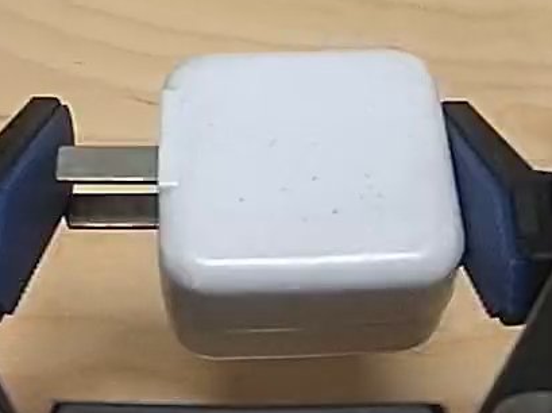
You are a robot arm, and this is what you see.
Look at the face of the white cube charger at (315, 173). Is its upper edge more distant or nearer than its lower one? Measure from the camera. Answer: more distant
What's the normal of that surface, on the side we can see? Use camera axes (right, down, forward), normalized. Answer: x=-0.01, y=-0.51, z=-0.86
